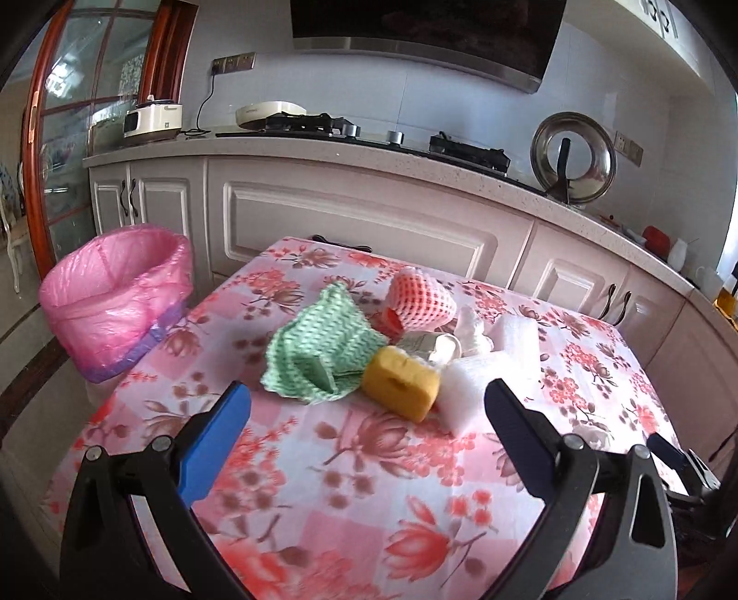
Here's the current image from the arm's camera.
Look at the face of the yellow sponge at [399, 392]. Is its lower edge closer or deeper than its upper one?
Deeper.
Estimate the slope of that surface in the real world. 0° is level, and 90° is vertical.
87 degrees.
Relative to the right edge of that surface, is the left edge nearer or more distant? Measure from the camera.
More distant.
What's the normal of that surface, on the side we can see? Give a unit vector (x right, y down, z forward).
x=-0.52, y=0.43, z=-0.74
